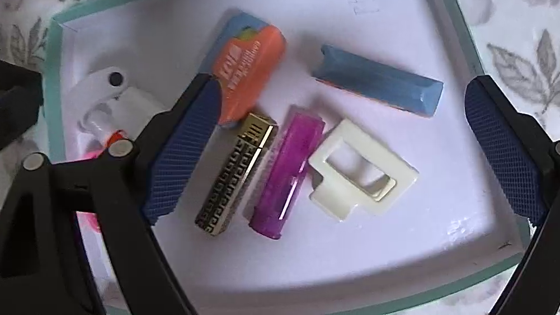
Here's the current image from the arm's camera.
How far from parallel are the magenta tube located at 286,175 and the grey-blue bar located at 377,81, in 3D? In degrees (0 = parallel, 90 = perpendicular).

88°

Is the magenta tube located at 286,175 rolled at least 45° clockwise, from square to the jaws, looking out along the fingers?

No

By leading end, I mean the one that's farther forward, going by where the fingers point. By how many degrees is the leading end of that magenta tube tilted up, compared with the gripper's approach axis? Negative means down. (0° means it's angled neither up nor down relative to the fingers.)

49

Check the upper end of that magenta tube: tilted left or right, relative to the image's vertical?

Right

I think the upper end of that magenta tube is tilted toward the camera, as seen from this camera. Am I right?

Yes

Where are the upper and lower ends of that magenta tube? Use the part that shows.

309,113 and 263,235

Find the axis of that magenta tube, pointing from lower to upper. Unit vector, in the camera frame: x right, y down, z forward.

x=0.35, y=-0.93, z=-0.10

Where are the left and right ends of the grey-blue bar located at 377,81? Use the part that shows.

316,58 and 439,102

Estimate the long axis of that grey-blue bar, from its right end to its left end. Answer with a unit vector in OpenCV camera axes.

x=-0.91, y=-0.40, z=0.13

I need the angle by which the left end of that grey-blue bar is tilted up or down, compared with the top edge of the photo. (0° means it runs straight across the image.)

20° up

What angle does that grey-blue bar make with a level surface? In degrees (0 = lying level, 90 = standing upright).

2°

